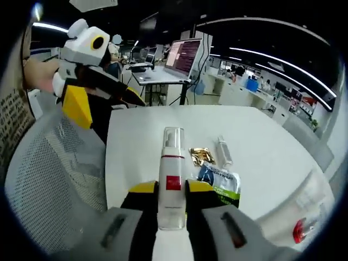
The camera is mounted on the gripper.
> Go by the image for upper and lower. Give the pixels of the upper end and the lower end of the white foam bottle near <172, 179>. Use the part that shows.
<173, 126> and <171, 230>
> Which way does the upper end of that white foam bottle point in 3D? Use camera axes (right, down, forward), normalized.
x=0.01, y=-0.82, z=0.57
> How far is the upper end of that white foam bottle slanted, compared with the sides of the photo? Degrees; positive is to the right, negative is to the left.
1
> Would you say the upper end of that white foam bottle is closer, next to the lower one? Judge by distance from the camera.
No.
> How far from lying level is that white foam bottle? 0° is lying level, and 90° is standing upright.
20°.
